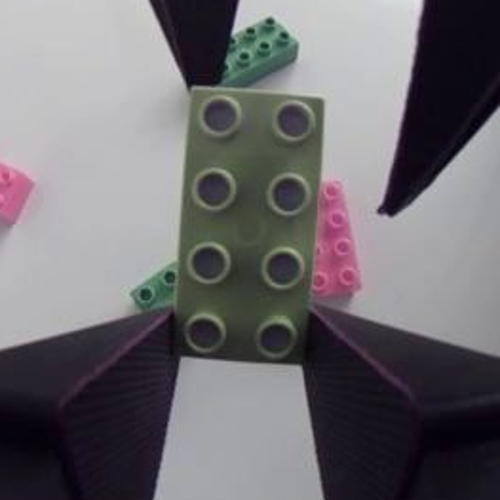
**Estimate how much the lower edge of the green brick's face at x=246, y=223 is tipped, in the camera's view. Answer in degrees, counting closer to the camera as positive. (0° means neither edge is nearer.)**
-3

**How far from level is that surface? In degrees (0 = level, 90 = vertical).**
19°

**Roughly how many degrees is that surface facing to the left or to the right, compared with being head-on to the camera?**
to the left by 1°

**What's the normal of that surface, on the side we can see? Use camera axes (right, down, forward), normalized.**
[-0.01, 0.11, -0.99]

